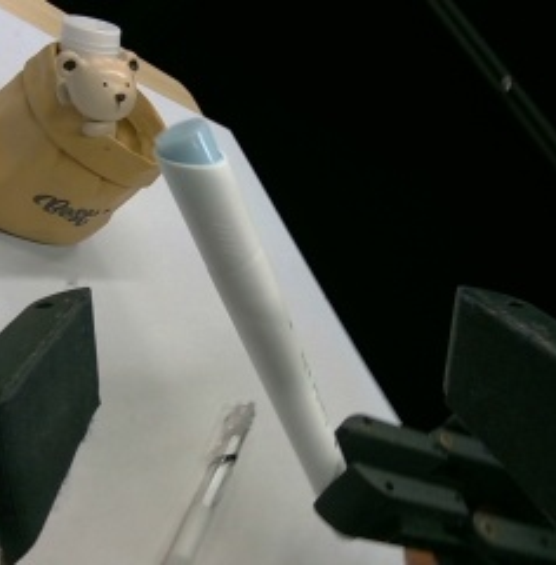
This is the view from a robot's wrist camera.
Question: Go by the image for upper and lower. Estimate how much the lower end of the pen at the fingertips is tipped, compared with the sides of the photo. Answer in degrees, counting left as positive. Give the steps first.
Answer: Ends: lower 332,488; upper 178,122
Result: -23

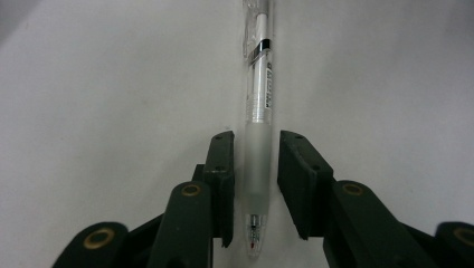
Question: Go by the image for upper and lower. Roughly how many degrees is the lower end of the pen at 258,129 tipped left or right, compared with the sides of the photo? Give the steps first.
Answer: Ends: lower 255,256; upper 260,0
Result: 1 degree left

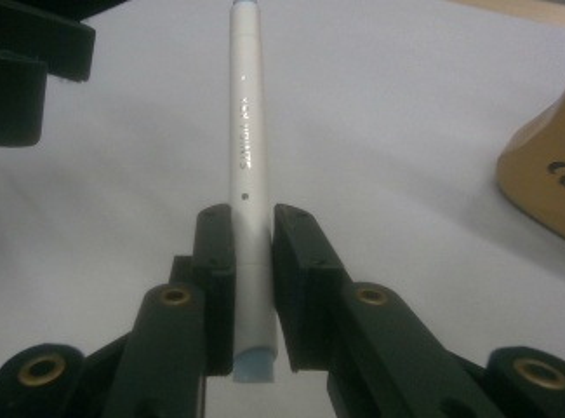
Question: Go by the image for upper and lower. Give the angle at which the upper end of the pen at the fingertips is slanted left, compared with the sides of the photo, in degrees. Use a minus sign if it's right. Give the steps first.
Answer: Ends: upper 242,0; lower 259,382
Result: 2

